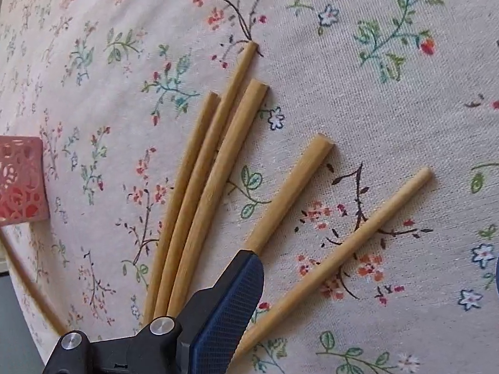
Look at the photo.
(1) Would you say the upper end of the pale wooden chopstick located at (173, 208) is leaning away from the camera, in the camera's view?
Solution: no
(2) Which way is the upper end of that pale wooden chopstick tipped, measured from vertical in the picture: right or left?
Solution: right
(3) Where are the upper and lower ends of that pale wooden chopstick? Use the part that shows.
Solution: (215, 93) and (146, 326)
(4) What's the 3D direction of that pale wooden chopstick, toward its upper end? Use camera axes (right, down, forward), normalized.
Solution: x=0.37, y=-0.87, z=-0.32
